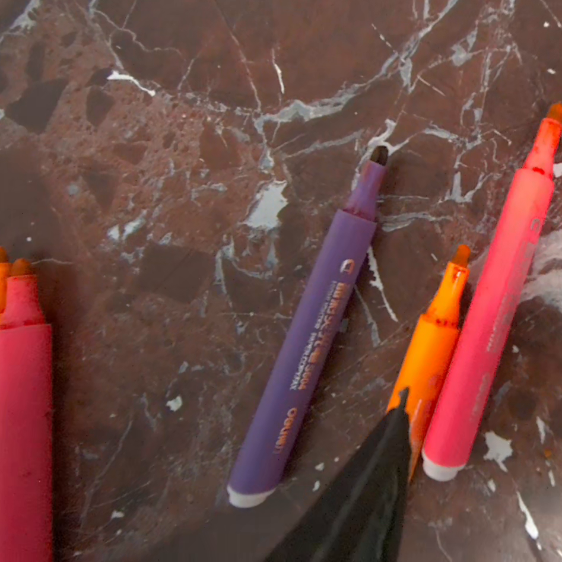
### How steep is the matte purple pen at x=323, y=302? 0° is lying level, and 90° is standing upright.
1 degree.

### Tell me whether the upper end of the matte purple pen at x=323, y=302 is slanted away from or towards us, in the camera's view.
Towards us.

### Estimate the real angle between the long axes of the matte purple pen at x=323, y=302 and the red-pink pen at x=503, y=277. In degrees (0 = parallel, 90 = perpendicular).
1 degree.

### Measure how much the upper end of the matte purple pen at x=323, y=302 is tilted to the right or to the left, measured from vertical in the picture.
To the right by 21 degrees.

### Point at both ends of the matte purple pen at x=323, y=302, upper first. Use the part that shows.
x=384, y=146 and x=243, y=507

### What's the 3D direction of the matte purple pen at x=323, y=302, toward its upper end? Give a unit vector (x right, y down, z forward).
[0.32, -0.92, -0.21]

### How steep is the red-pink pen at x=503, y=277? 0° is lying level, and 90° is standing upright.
1 degree.

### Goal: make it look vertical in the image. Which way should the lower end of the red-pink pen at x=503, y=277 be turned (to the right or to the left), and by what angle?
Turn it to the right by 18 degrees.

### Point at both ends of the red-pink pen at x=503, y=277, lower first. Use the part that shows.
x=437, y=480 and x=560, y=103

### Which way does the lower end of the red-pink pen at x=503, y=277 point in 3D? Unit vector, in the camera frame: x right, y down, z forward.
[-0.31, 0.93, 0.20]

